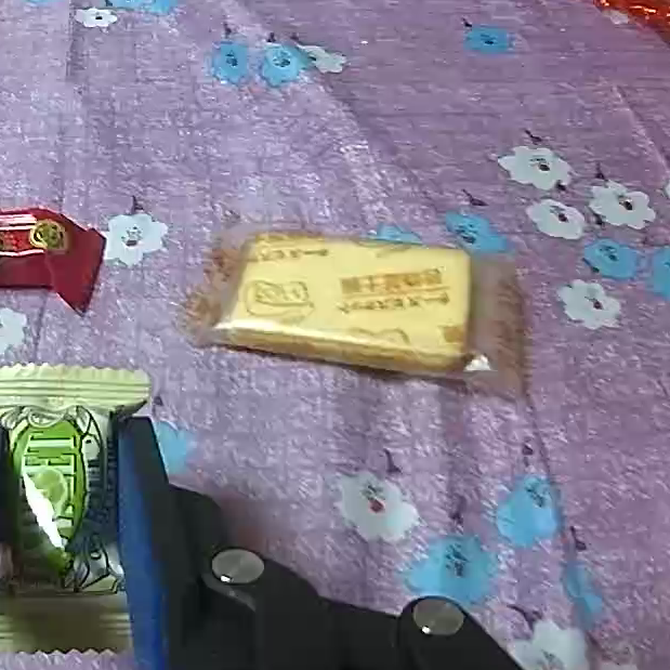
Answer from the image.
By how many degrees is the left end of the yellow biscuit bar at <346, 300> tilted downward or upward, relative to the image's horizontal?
Up by 10°.
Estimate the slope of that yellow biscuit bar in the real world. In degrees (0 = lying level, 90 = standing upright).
7°.
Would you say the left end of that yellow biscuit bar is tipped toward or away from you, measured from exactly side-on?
Away.
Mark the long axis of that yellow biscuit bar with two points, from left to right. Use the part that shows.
<217, 278> and <473, 323>
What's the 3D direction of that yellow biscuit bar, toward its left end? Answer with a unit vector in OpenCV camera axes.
x=-0.96, y=-0.19, z=0.19
